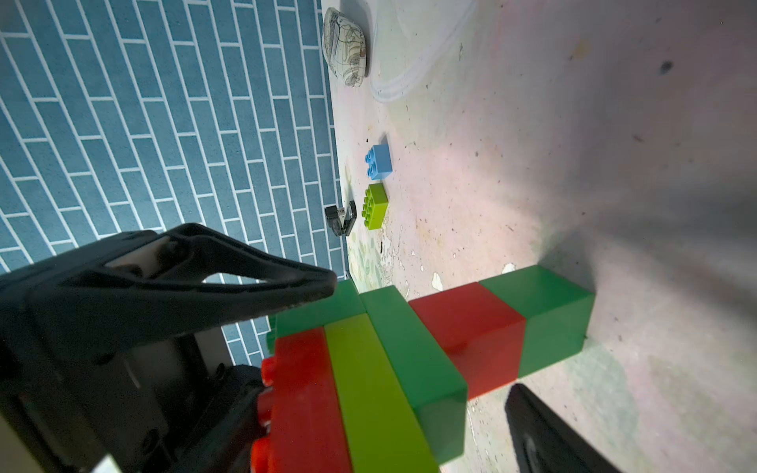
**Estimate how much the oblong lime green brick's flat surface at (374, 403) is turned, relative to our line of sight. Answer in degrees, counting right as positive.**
-5

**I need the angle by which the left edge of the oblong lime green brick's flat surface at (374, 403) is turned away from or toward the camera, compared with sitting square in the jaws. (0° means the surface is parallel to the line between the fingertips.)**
Away from the camera by 4°.

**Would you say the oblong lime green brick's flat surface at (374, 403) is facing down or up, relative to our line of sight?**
Up.

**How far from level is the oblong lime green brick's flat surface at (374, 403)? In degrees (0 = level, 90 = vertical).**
89°.

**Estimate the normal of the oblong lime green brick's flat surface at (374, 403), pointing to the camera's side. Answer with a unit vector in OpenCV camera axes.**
x=-0.06, y=-0.93, z=-0.37

